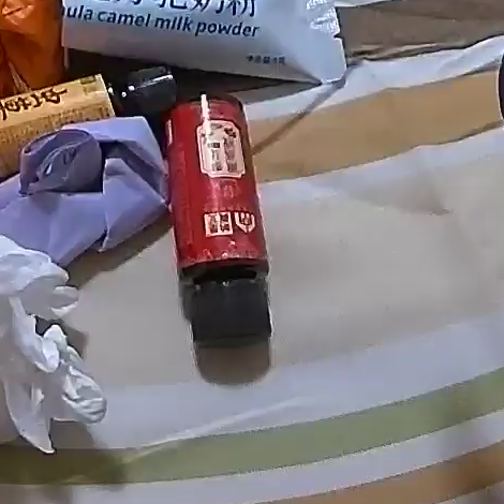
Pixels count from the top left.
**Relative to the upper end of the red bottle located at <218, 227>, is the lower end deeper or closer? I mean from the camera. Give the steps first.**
Ends: lower <233, 359>; upper <204, 93>
Axis, upper to lower (right, down, forward): x=0.12, y=0.97, z=-0.20
Result: Closer.

